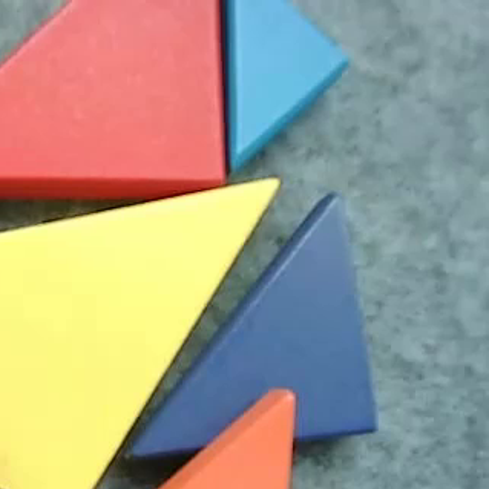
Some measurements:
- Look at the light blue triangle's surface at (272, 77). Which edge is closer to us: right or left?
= Left.
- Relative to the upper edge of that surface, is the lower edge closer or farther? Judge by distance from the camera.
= Closer.
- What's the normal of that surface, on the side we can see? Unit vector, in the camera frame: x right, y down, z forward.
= [0.35, -0.28, -0.90]
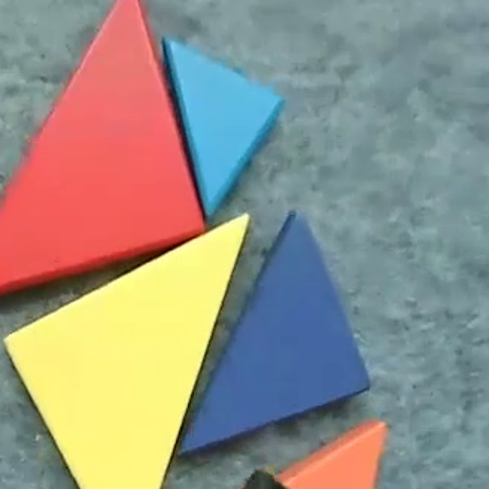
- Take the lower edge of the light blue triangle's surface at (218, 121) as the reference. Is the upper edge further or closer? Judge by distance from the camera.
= Further.
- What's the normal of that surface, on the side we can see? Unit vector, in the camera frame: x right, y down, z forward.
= [0.18, -0.18, -0.97]
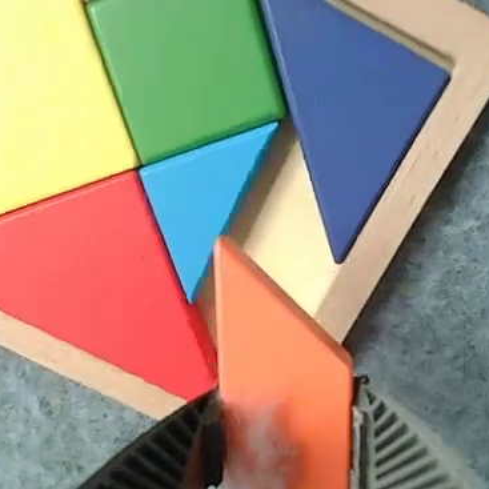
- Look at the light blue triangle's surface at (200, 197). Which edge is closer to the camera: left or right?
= Right.
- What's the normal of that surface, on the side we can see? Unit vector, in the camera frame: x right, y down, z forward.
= [-0.13, 0.21, -0.97]
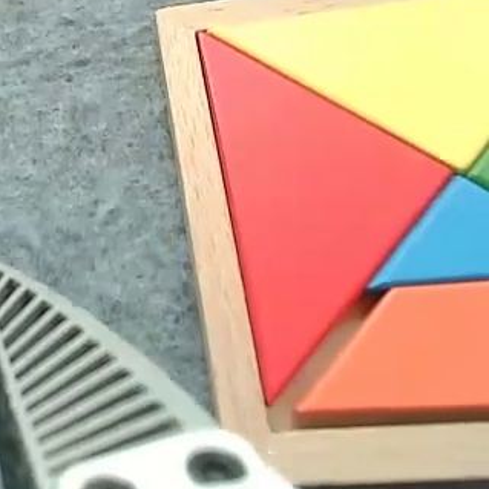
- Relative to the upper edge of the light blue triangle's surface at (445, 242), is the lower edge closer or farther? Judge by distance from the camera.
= Closer.
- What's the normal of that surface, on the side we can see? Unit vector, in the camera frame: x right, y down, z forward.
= [0.11, -0.30, -0.95]
